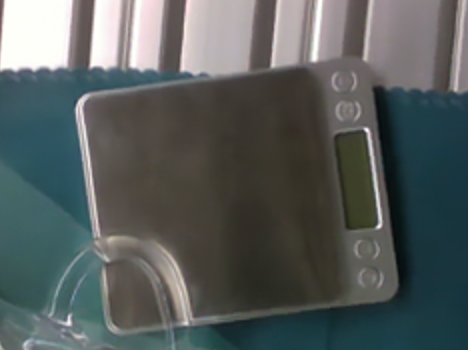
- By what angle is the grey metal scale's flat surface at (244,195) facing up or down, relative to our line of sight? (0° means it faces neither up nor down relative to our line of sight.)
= up by 3°
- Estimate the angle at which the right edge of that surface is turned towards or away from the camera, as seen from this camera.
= away by 2°
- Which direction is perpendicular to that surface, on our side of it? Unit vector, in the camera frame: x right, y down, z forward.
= x=0.02, y=-0.07, z=-1.00
